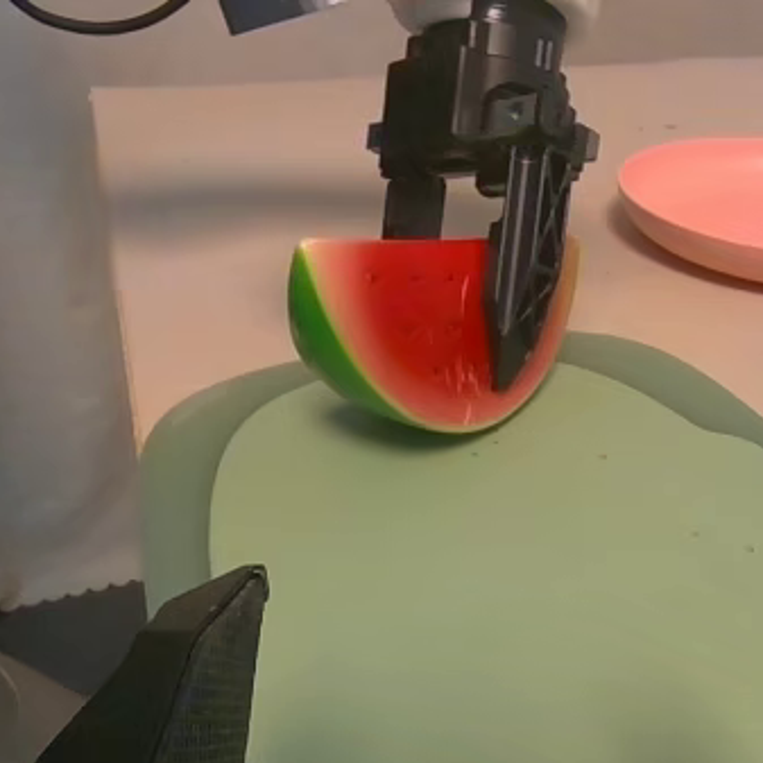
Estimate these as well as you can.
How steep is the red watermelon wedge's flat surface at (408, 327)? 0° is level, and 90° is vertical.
64°
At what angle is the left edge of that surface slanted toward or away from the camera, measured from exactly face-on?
Toward the camera by 38°
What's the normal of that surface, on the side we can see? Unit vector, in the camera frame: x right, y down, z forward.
(0.59, -0.05, -0.80)
